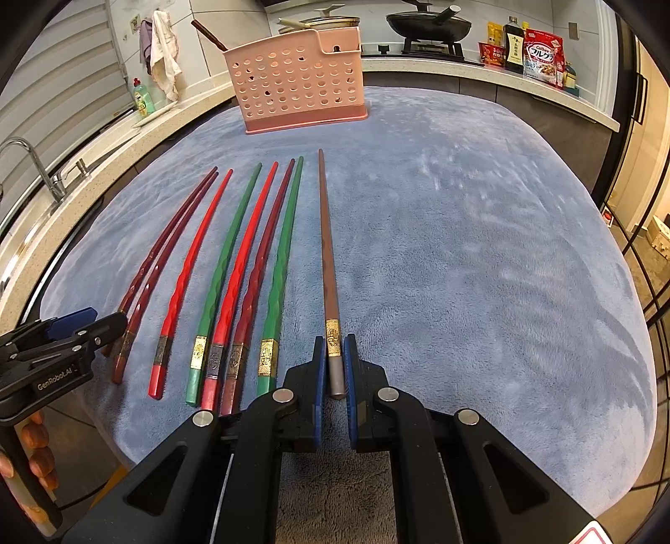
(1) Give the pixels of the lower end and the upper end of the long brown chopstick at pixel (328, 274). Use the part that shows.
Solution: (337, 399) and (321, 149)
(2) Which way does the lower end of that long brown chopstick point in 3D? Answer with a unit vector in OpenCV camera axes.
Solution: [0.07, 0.77, -0.64]
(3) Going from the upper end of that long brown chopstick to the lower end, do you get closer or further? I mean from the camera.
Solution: Closer.
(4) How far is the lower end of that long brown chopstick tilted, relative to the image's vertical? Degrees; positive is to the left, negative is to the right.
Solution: -4
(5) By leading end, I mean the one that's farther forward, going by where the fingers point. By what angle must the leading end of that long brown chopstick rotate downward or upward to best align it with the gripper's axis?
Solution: Turn it down by 37°.
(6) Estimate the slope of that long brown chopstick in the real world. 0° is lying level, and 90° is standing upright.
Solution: 1°.
